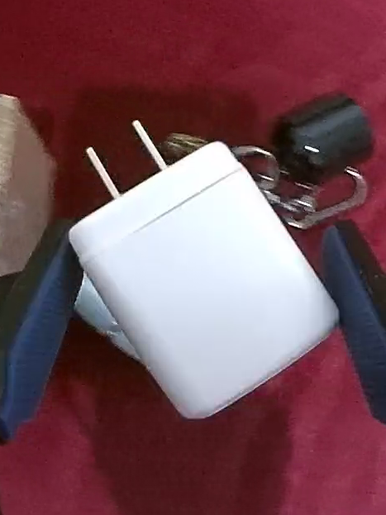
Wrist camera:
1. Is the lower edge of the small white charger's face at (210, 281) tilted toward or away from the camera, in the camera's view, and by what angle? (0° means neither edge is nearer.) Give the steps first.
Normal (right, down, forward): (0.06, -0.06, -1.00)
Result: 1 degree toward.
